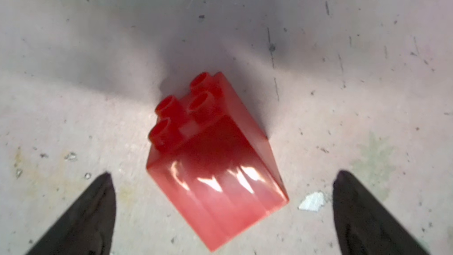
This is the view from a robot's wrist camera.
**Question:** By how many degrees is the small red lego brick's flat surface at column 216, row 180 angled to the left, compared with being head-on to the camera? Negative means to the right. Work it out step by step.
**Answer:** Normal (right, down, forward): [0.05, 0.51, -0.86]
Result: -1

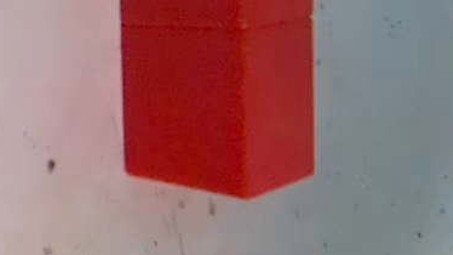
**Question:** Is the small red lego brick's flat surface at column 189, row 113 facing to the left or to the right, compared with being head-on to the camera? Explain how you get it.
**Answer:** Normal (right, down, forward): [-0.45, 0.17, -0.88]
Result: left

